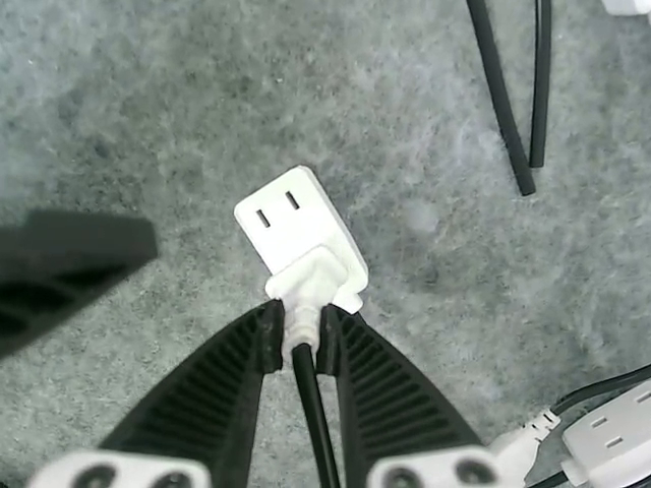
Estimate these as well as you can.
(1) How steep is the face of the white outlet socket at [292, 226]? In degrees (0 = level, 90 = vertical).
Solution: 9°.
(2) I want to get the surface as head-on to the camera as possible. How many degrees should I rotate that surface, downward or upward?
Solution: Turn it 8° upward.
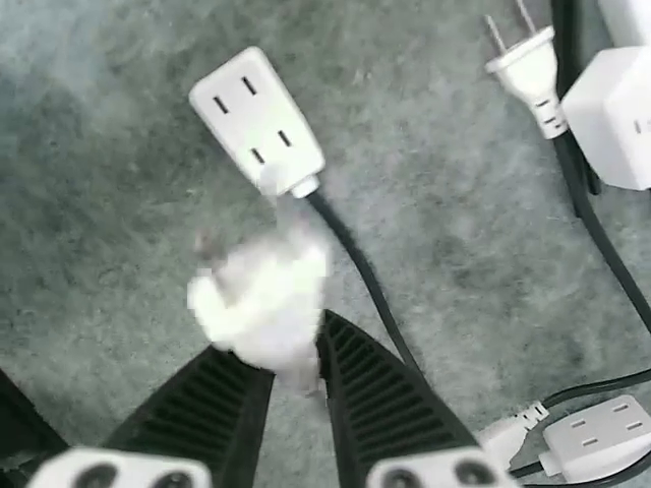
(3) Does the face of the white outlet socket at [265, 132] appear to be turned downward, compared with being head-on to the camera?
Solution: Yes.
